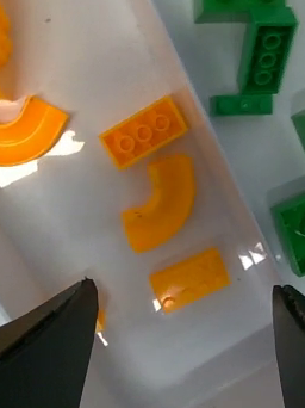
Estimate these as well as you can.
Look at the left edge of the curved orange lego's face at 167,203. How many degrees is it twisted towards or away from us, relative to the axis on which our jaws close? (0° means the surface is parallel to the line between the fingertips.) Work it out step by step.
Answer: Normal (right, down, forward): (-0.01, 0.16, -0.99)
Line between the fingertips: (0.99, 0.01, -0.11)
Result: towards us by 6 deg
